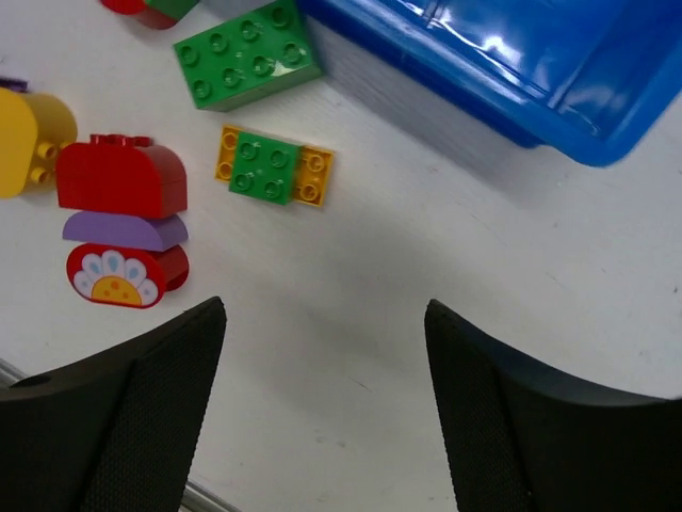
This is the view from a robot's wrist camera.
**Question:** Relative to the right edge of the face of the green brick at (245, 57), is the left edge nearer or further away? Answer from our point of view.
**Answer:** further away

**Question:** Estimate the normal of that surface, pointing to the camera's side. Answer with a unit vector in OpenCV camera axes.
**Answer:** [-0.11, 0.28, -0.95]

